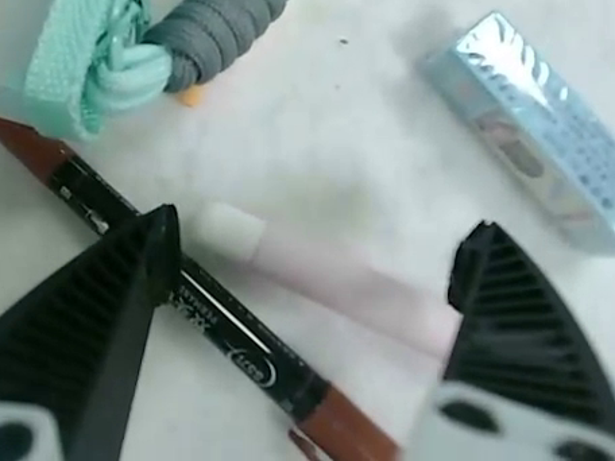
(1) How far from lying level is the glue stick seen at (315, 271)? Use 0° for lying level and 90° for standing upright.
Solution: 1 deg
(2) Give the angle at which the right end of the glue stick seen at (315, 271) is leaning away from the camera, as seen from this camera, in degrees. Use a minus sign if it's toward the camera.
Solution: 11
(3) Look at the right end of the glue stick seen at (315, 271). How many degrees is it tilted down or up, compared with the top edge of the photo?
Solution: down by 26 deg
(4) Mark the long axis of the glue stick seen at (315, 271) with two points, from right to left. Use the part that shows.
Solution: (454, 338) and (191, 212)
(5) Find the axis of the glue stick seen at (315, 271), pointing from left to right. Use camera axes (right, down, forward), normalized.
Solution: (0.90, 0.42, 0.14)
